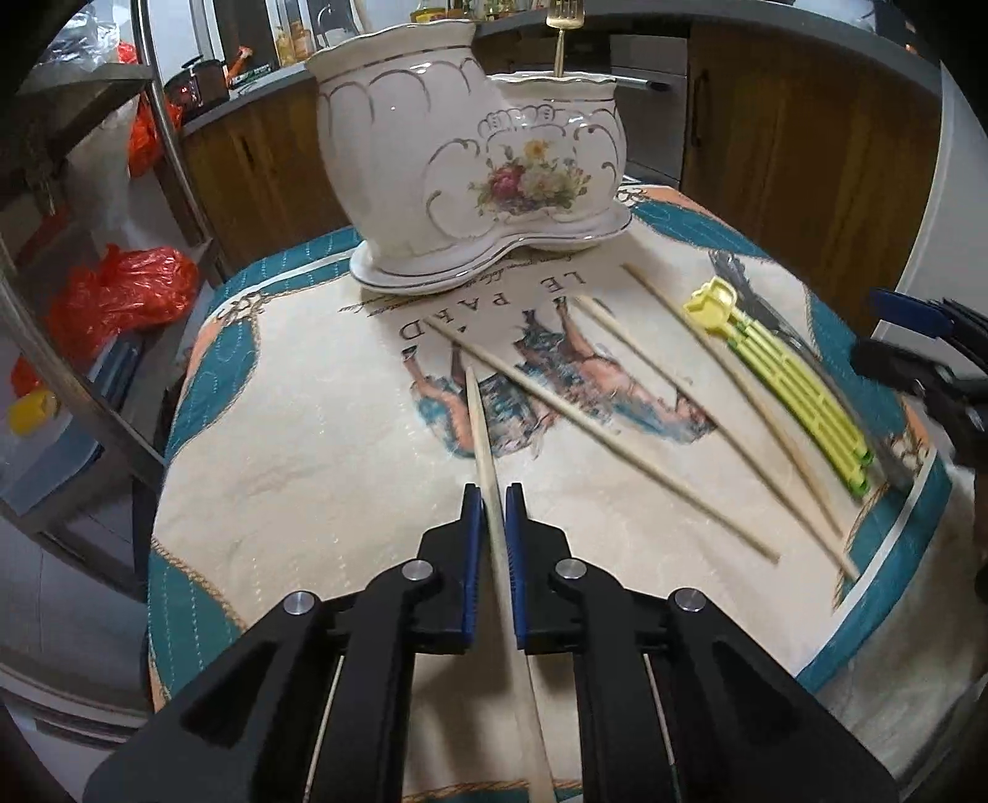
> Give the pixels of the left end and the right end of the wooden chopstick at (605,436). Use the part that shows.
(424,317) and (777,560)
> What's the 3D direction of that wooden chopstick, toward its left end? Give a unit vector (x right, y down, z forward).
x=-0.69, y=-0.51, z=0.51
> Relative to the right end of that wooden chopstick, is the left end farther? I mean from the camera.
Yep
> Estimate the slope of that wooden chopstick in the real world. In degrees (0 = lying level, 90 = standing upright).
1°
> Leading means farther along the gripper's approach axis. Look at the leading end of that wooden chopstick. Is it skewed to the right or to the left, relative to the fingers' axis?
Left
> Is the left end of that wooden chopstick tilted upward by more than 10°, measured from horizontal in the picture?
Yep
